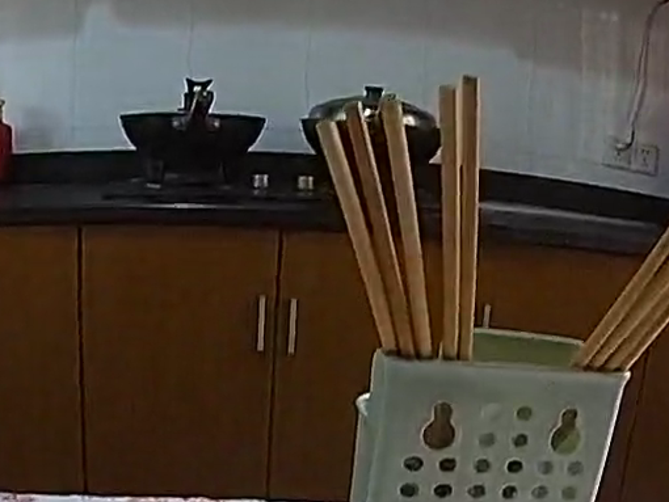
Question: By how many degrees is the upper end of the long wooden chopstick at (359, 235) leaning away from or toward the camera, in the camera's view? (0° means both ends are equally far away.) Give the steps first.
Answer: Ends: upper (324, 118); lower (391, 352)
Axis, lower to upper (right, down, forward): [-0.25, -0.83, -0.51]
Result: toward by 31°

